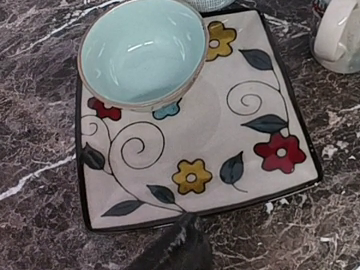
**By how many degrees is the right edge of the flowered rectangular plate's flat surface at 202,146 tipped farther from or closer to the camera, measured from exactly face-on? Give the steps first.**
Normal (right, down, forward): [-0.21, -0.43, -0.88]
Result: 10° closer to the camera

